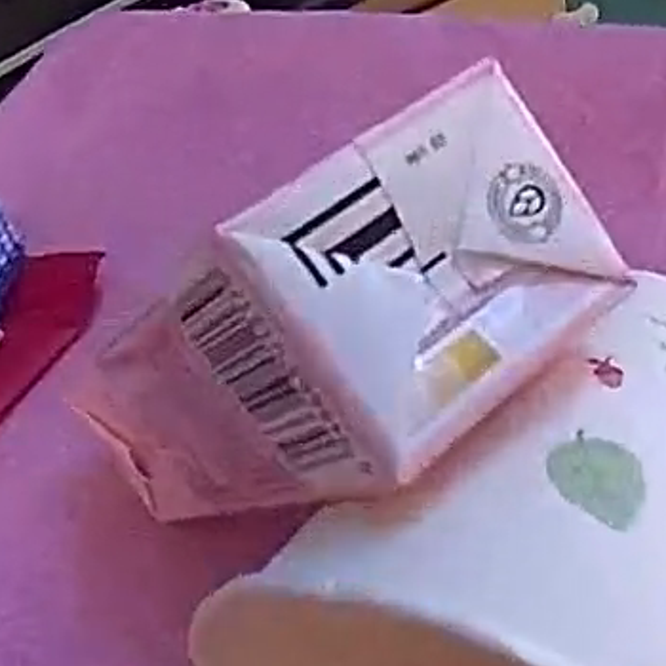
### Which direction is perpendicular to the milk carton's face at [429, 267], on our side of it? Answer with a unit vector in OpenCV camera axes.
[0.40, -0.16, -0.90]

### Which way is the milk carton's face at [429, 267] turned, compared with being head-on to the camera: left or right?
right

